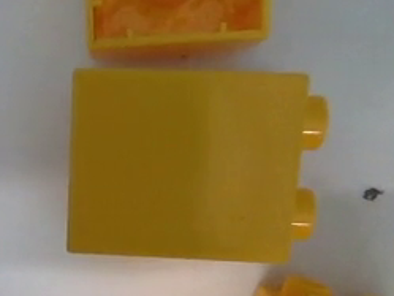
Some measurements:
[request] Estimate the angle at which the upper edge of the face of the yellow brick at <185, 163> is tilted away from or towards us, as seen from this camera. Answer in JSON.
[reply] {"direction": "towards", "degrees": 7}
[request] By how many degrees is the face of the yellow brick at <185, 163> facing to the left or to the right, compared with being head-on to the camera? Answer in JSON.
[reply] {"direction": "right", "degrees": 7}
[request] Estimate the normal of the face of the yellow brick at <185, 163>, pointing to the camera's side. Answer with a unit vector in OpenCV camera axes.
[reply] (0.13, 0.10, -0.99)
